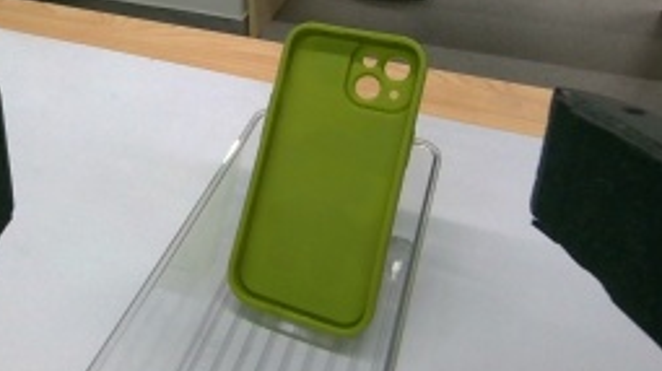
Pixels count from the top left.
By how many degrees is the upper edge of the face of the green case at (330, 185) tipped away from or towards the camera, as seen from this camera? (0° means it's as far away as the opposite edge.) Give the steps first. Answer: Normal (right, down, forward): x=-0.14, y=-0.05, z=-0.99
Result: 3° away.
